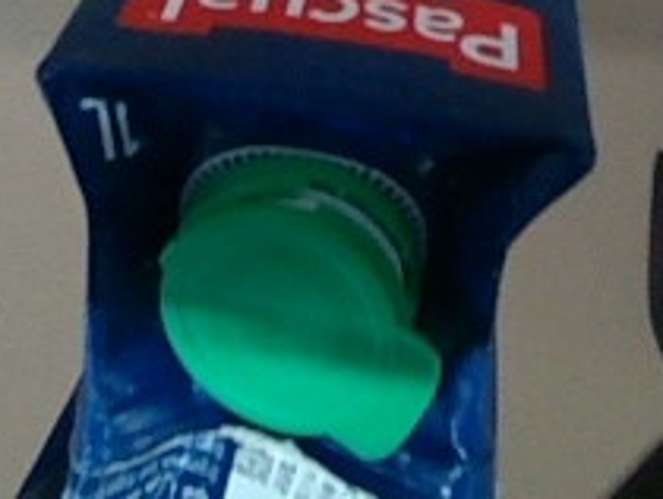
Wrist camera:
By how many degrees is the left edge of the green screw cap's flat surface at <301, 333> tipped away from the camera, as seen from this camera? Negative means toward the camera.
13

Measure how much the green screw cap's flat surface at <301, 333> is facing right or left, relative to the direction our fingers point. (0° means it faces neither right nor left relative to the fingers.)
Left by 7 degrees.

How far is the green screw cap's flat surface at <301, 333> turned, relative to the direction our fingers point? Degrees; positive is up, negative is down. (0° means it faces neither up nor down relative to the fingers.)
-6

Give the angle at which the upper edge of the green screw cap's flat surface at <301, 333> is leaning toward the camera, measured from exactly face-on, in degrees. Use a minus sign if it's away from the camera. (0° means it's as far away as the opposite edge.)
36

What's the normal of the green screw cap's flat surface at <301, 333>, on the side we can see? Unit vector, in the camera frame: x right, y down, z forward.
(-0.16, 0.54, -0.83)

